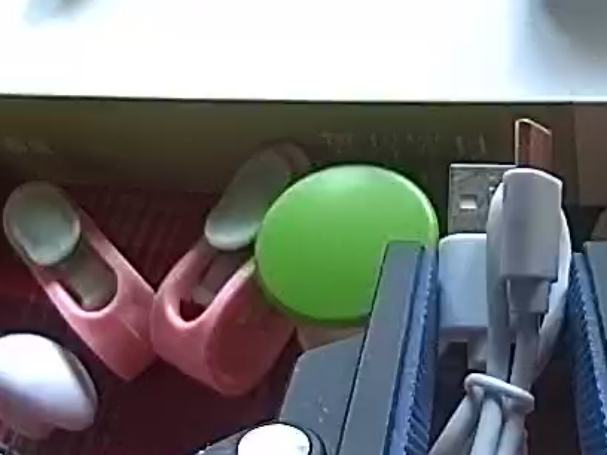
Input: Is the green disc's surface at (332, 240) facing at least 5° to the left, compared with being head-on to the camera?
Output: yes
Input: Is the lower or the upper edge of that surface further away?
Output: the upper edge
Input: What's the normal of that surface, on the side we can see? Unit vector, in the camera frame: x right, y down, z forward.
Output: [-0.27, -0.53, -0.81]
